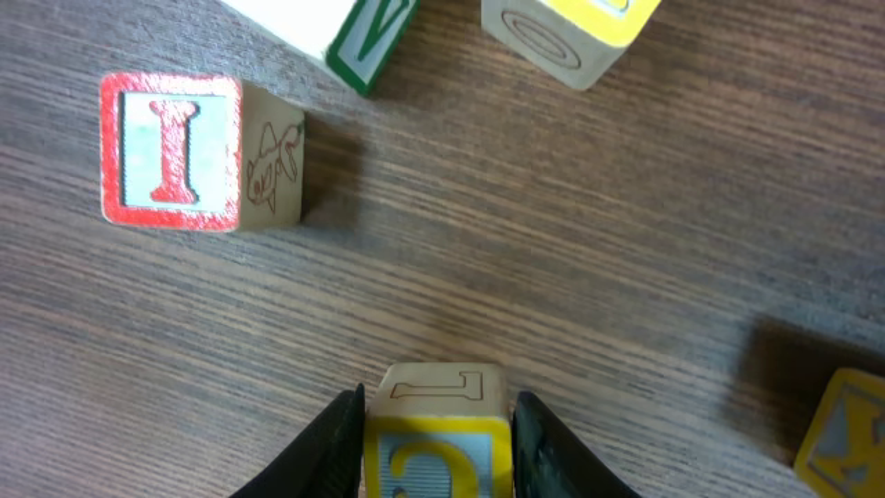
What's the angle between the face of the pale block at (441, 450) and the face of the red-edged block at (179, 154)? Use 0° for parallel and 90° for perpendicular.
2 degrees
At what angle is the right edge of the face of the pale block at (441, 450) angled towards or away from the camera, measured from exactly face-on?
2 degrees towards
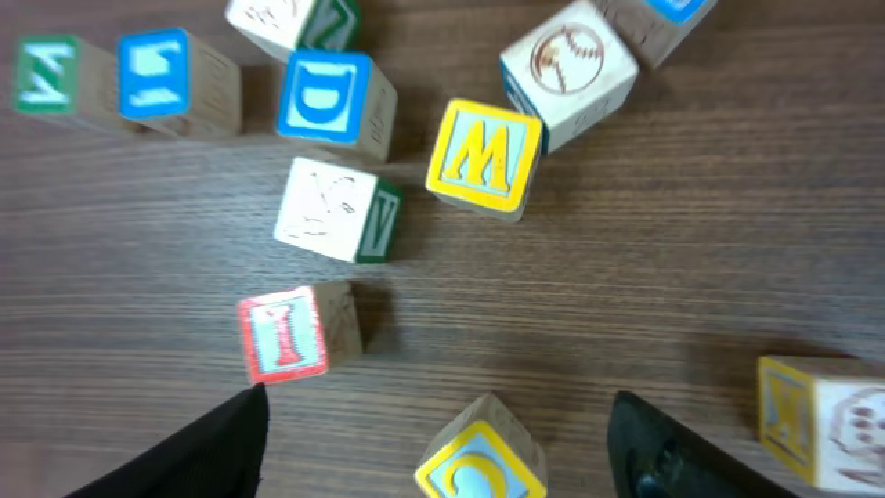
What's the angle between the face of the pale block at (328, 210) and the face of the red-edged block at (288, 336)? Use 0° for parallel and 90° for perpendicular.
3 degrees
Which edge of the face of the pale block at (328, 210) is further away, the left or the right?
left
